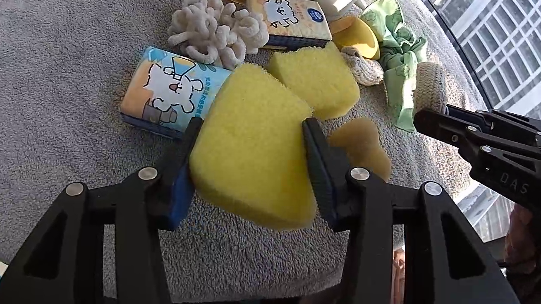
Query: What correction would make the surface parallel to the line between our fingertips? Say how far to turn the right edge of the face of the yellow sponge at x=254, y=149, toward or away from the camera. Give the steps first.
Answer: Normal (right, down, forward): (0.42, -0.36, -0.84)
Line between the fingertips: (1.00, -0.01, 0.09)
Result: turn it 20° toward the camera
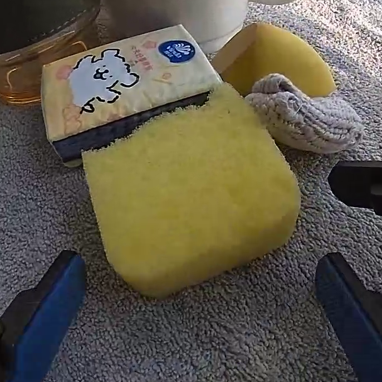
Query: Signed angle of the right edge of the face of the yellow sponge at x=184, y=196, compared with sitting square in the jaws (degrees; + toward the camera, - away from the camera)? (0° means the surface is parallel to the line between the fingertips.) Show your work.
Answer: Normal (right, down, forward): (-0.01, -0.51, -0.86)
Line between the fingertips: (1.00, 0.01, -0.01)
Result: 1
